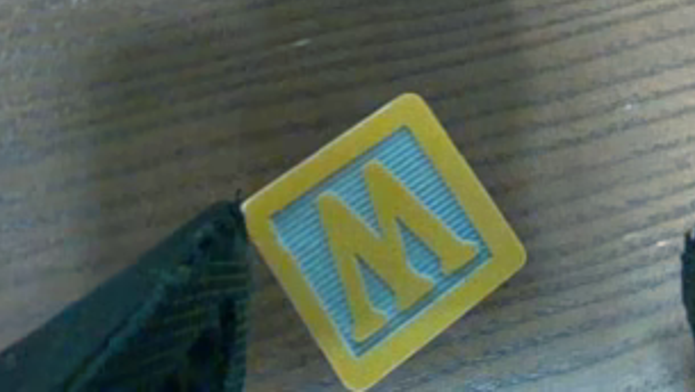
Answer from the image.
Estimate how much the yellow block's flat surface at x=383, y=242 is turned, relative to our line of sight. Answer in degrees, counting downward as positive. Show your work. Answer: Normal (right, down, forward): (0.01, 0.05, -1.00)
Result: 6
